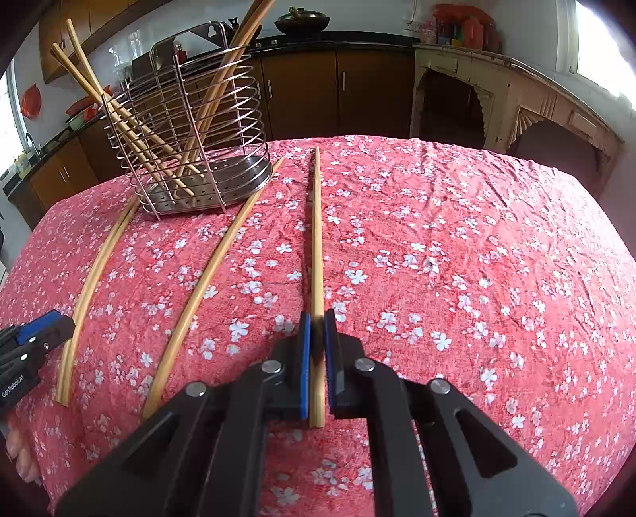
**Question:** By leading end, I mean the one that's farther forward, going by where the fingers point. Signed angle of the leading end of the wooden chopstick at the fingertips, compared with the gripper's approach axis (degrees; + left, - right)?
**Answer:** 0

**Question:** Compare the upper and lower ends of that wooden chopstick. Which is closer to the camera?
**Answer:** The lower end.

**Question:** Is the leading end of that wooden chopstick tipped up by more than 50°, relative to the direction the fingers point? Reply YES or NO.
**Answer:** NO

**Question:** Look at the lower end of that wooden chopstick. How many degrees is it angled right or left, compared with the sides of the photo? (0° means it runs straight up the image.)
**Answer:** 0°.

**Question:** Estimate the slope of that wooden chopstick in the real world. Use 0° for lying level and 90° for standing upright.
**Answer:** 0°.

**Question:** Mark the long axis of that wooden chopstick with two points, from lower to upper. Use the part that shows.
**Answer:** x=317, y=427 and x=317, y=146

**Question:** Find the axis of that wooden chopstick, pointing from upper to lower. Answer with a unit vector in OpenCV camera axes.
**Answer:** (0.00, 0.76, -0.65)

